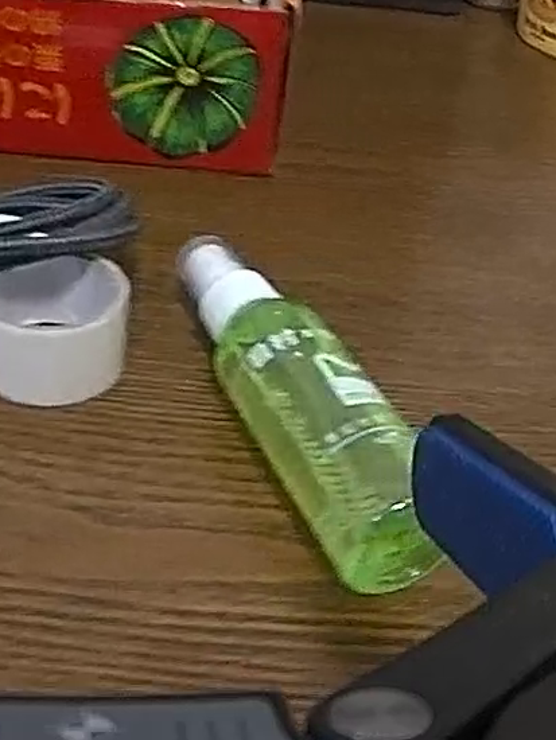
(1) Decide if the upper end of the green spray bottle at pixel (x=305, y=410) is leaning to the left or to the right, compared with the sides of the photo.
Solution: Left
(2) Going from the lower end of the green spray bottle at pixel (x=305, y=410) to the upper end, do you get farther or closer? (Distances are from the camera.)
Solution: Farther
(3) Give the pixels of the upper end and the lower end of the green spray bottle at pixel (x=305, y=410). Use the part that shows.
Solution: (x=194, y=238) and (x=414, y=582)
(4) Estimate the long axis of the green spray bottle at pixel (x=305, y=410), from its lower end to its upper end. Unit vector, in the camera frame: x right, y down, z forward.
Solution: x=-0.38, y=-0.59, z=0.71
